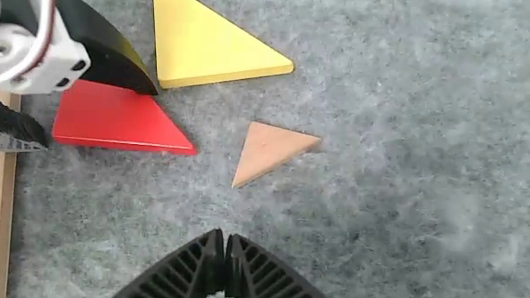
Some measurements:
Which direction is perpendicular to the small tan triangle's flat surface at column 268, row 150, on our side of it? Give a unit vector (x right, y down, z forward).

(0.03, -0.30, -0.95)

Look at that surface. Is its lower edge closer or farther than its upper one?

Closer.

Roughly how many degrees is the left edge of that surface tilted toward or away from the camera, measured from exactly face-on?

2 deg toward.

